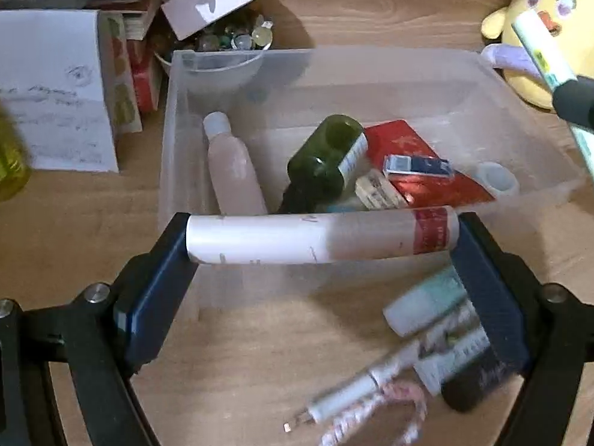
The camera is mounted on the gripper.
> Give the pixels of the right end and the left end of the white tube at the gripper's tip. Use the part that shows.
(459, 227) and (185, 241)
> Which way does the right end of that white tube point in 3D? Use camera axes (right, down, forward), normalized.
(1.00, -0.04, 0.00)
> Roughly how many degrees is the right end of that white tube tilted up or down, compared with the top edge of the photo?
3 degrees up
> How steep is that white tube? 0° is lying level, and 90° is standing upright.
6 degrees
